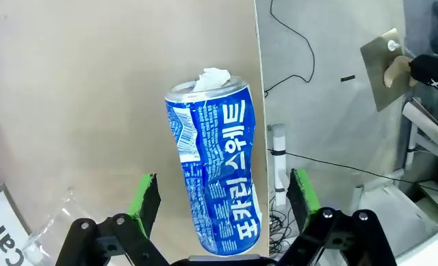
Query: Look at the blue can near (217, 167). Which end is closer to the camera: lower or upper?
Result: Upper.
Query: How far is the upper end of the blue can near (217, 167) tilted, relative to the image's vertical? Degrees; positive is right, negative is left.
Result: -8
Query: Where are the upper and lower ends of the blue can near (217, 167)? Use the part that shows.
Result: (206, 80) and (230, 255)
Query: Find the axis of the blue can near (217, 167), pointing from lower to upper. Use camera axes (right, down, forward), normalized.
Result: [-0.11, -0.91, -0.40]
